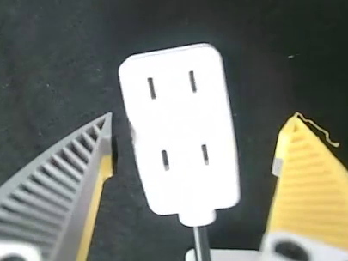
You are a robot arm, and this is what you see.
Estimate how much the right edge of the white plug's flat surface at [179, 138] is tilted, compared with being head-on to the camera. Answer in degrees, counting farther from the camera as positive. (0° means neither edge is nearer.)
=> 4
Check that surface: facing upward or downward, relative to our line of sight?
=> Downward
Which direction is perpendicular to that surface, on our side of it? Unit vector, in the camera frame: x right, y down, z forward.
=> [0.06, 0.29, -0.96]
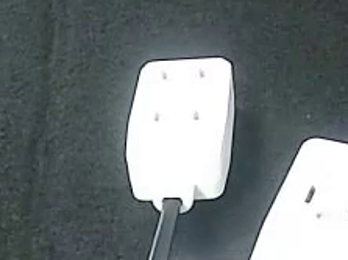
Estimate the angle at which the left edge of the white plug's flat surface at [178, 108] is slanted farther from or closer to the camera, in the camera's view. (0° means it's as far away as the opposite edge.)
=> 11° farther from the camera
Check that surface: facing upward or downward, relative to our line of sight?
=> Upward
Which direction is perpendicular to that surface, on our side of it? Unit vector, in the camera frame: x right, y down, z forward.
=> [-0.13, -0.73, -0.67]
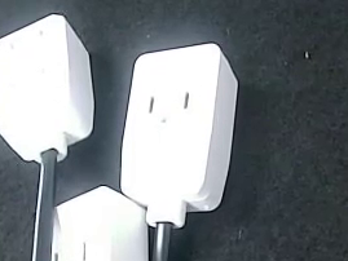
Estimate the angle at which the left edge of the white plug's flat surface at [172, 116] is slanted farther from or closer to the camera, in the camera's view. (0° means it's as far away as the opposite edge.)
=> 26° farther from the camera
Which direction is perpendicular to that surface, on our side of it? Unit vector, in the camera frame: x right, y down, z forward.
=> [-0.38, -0.46, -0.80]
